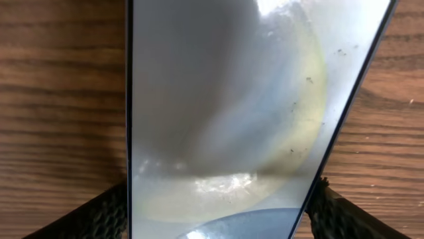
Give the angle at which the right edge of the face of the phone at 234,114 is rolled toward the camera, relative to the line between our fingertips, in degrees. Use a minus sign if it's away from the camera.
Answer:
-2
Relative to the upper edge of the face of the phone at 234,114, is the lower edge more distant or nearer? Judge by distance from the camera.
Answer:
more distant
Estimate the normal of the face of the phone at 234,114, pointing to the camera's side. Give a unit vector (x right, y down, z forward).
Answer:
x=0.03, y=0.43, z=-0.90
